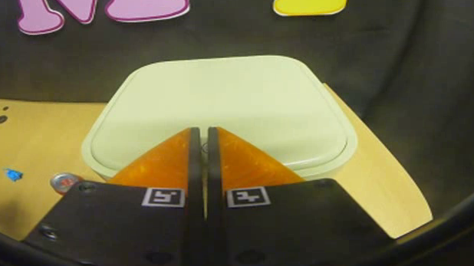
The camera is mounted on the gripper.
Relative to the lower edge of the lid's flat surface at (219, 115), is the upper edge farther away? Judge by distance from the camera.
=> yes
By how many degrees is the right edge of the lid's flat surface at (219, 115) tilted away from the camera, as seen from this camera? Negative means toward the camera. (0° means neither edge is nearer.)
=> -4
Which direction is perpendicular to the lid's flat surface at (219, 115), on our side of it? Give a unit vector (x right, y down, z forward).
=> [0.00, -0.67, -0.74]
